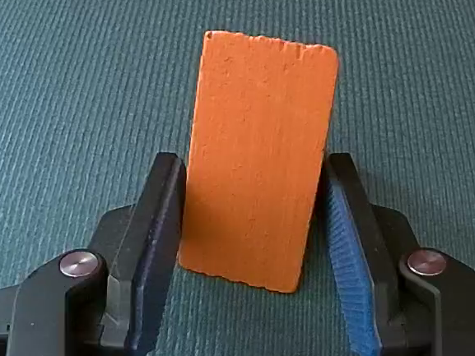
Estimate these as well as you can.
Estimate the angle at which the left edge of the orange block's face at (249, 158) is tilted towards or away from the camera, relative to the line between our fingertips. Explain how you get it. Normal (right, down, forward): x=-0.20, y=0.33, z=-0.92
Line between the fingertips: x=1.00, y=0.01, z=-0.03
Result: 10° away from the camera
